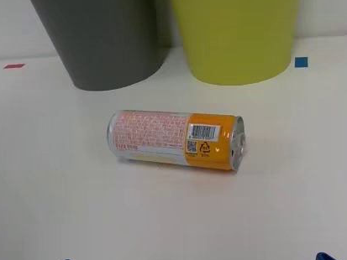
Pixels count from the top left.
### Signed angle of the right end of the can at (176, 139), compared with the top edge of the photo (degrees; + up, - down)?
-5

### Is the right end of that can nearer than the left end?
yes

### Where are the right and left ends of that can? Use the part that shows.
(244, 144) and (107, 133)

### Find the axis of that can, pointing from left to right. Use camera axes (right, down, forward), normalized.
x=0.91, y=0.06, z=-0.40

